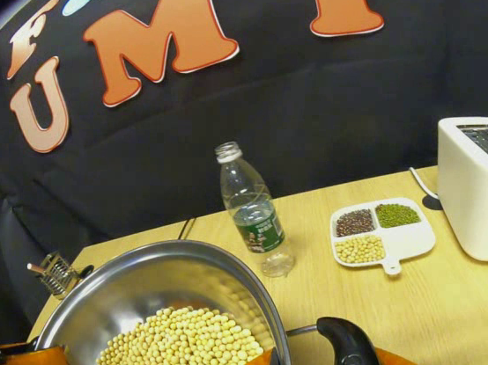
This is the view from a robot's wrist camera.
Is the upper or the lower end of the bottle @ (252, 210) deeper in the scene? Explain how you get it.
Ends: lower (284, 275); upper (223, 144)
Axis, upper to lower (right, down, forward): x=0.36, y=0.91, z=0.22
Result: the lower end
